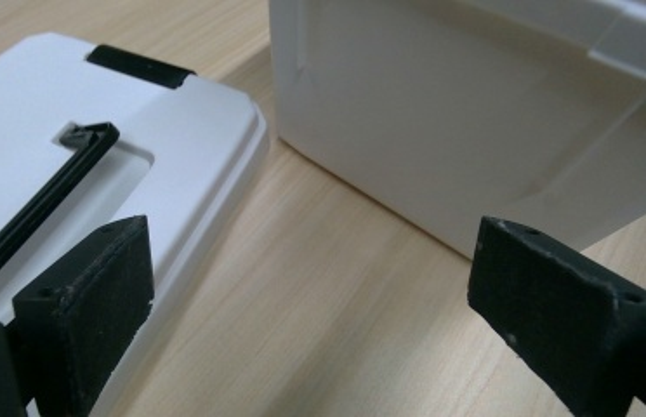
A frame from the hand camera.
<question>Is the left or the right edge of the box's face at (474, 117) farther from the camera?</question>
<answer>the left edge</answer>
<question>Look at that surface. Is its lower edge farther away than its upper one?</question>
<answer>yep</answer>
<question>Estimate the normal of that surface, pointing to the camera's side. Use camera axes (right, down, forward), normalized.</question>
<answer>[-0.59, 0.68, -0.43]</answer>
